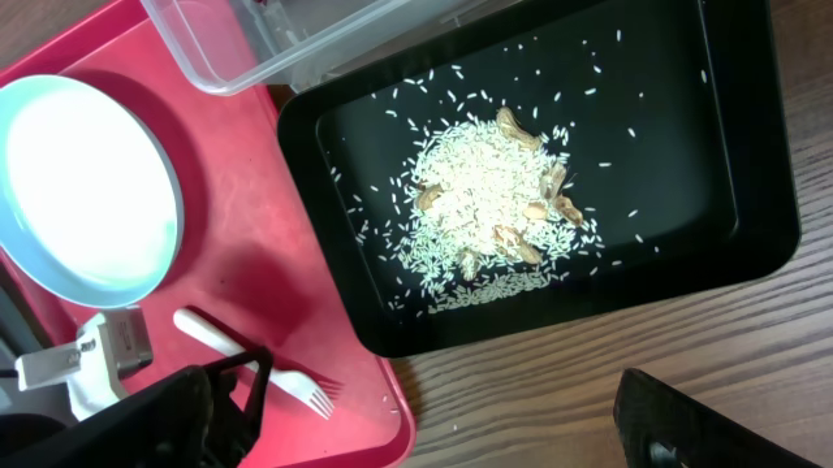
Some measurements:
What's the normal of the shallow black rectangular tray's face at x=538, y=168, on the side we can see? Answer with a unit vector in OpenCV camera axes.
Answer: x=-0.17, y=0.27, z=-0.95
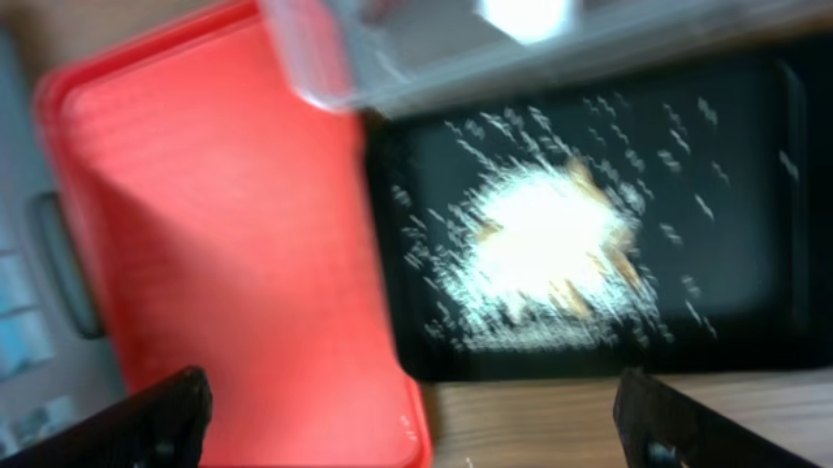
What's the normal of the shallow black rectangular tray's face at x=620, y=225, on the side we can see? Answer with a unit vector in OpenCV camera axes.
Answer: x=-0.26, y=0.20, z=-0.95
